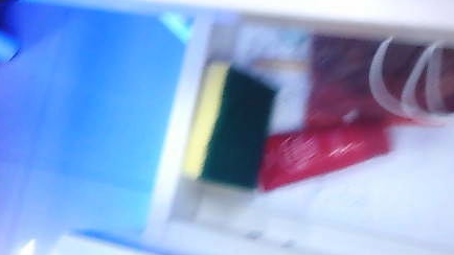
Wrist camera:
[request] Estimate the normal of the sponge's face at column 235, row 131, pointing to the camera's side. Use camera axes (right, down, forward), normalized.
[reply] (0.70, 0.06, -0.71)
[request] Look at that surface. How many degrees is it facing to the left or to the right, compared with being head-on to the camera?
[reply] 46° to the right.
